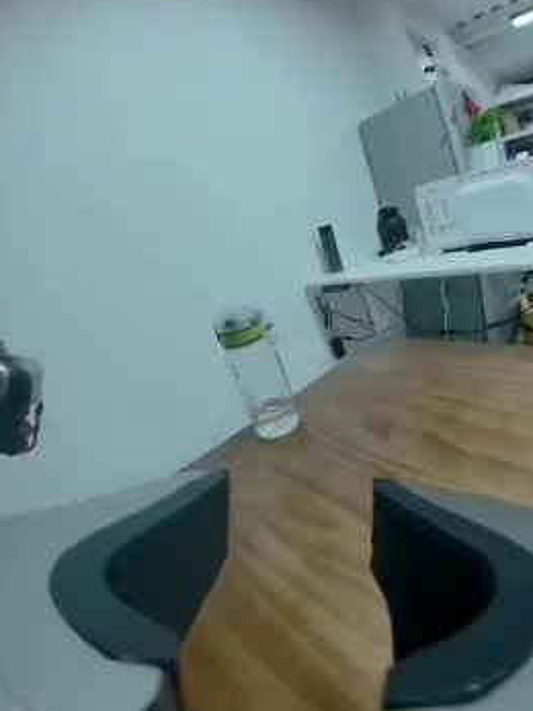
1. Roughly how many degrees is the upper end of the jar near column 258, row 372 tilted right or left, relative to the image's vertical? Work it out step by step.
Ends: upper column 234, row 309; lower column 284, row 437
Result: 22° left
